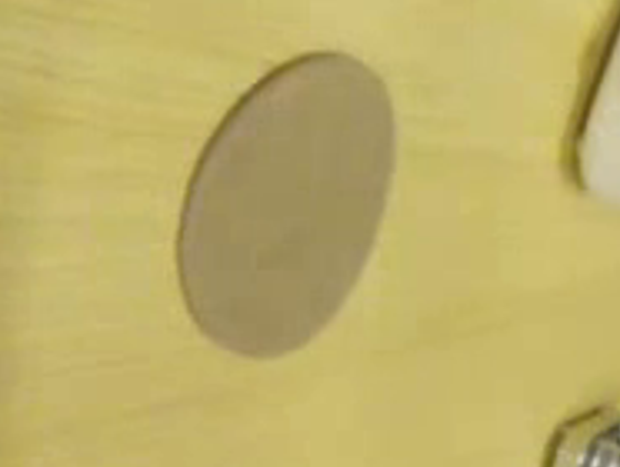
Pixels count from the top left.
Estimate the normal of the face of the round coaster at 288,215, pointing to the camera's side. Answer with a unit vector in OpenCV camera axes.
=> x=0.76, y=0.33, z=-0.56
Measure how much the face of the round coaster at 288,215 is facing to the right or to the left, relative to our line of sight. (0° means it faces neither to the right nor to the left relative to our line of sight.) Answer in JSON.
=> {"direction": "right", "degrees": 52}
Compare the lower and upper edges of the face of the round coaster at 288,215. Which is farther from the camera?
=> the lower edge
